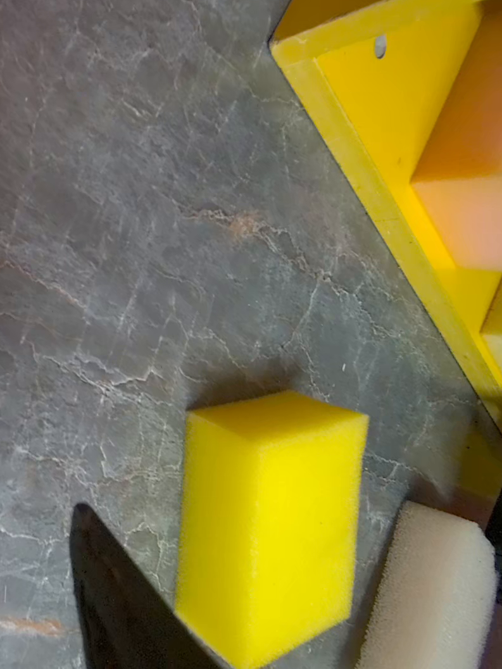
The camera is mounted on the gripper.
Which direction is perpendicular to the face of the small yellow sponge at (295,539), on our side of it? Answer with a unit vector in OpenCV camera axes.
[0.84, 0.16, -0.53]
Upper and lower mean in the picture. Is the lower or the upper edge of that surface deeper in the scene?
the lower edge
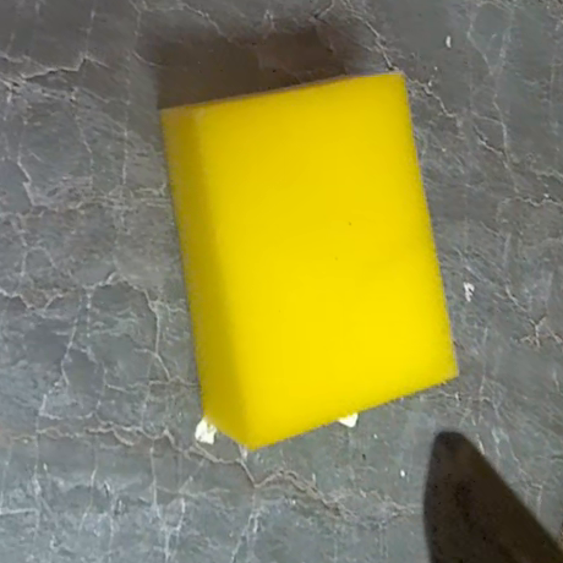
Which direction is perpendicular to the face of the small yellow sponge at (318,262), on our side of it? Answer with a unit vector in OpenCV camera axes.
[0.49, 0.11, -0.87]
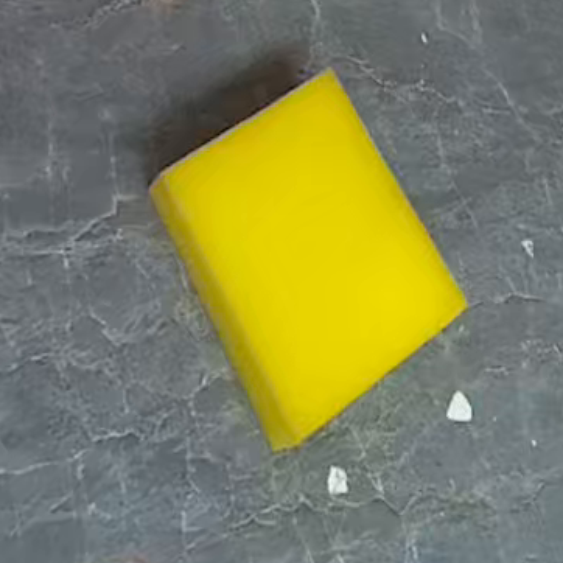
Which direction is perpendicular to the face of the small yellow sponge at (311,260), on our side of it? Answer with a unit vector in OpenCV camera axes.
[0.25, -0.16, -0.95]
